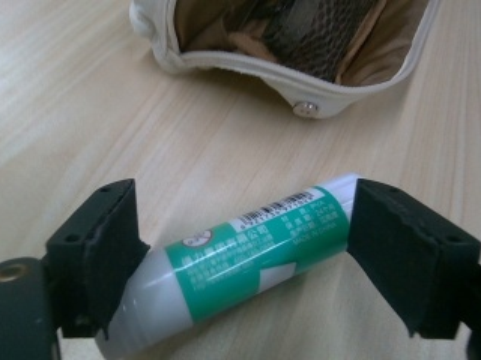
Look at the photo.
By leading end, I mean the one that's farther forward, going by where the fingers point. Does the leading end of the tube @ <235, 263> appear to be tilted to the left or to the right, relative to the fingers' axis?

to the right

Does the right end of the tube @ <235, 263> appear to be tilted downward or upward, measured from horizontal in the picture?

upward

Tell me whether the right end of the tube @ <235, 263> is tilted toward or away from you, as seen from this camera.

away from me

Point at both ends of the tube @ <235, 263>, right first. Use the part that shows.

<369, 194> and <94, 334>

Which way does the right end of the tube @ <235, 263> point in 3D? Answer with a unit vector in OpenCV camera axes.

[0.86, -0.38, 0.33]

